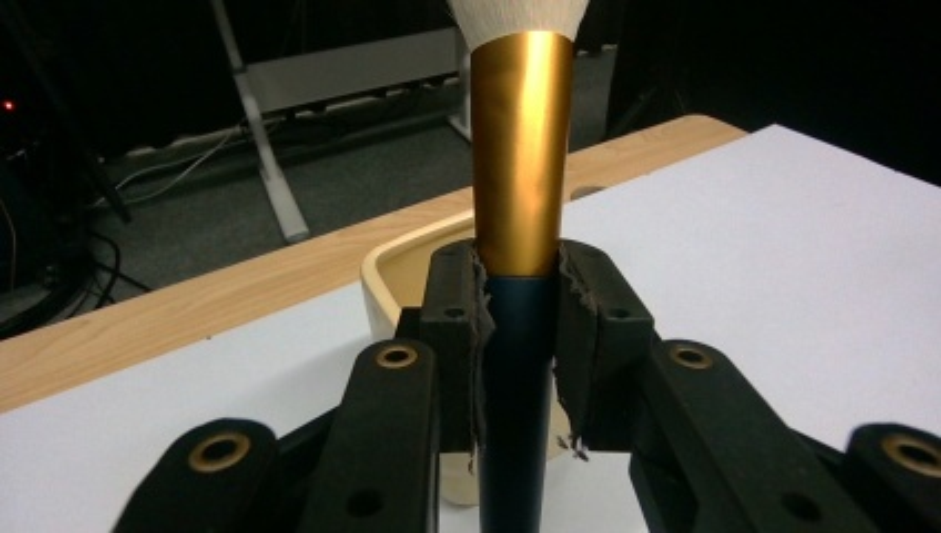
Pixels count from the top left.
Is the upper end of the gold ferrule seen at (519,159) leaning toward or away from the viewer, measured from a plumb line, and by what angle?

26 degrees away from the viewer.

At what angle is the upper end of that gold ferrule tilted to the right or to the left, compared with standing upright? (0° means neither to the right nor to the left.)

1 degree to the left.

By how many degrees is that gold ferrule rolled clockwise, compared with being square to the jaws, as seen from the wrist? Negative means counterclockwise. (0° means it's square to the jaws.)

0

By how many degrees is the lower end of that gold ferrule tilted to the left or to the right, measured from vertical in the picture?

2 degrees to the left.

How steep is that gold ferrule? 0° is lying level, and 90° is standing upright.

64 degrees.

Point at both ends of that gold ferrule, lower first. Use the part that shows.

(515,275) and (524,32)

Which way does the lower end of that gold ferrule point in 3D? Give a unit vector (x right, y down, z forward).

x=-0.01, y=0.96, z=0.26

